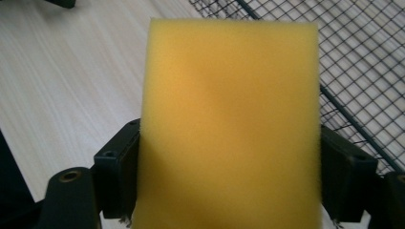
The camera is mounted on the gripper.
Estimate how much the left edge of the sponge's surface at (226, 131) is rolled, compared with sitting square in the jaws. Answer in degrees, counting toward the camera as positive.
-2
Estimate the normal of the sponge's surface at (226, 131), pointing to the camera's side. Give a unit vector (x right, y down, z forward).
x=-0.03, y=-0.03, z=-1.00
